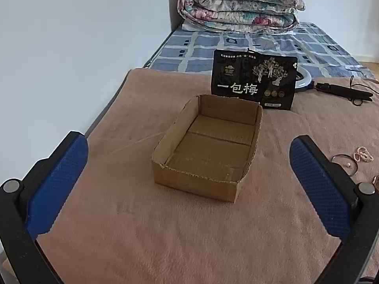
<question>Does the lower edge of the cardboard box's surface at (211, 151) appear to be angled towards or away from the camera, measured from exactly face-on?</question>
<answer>towards</answer>
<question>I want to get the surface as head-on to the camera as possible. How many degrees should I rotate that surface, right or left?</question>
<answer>turn it 3 degrees left</answer>
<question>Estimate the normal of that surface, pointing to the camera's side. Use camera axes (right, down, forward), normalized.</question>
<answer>(-0.01, -0.75, -0.66)</answer>
